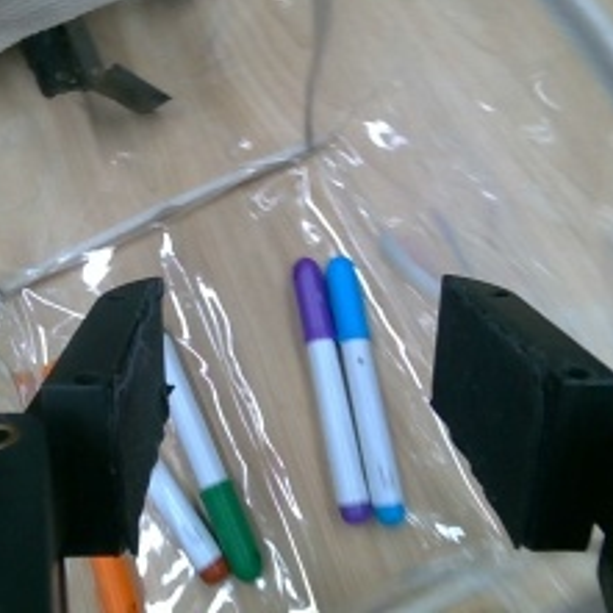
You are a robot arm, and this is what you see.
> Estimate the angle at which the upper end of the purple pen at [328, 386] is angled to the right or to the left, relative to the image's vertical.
to the left by 11°
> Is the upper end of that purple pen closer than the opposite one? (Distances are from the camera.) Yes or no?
no
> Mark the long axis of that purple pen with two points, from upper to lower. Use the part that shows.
[303, 260] and [356, 523]
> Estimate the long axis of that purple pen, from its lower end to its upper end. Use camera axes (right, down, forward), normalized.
[-0.19, -0.94, 0.28]
